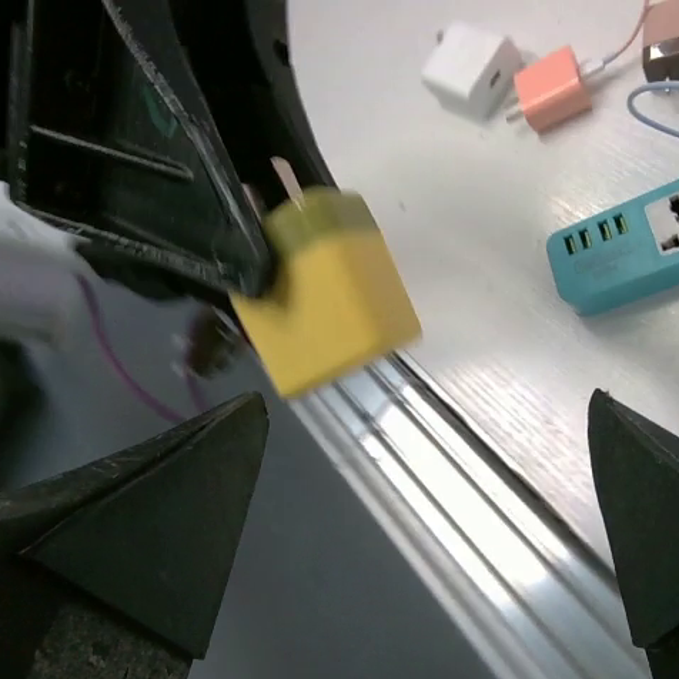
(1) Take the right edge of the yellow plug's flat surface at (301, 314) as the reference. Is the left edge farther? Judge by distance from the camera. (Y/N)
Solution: Y
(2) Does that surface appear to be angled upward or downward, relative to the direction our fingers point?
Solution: Up
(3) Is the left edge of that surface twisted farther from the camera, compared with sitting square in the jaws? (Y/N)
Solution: Y
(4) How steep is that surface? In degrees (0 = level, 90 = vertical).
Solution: 25°
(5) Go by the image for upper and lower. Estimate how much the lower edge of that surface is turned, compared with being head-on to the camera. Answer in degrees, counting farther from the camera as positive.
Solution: 9
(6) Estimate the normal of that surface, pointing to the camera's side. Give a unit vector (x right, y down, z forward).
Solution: x=-0.50, y=0.16, z=-0.85
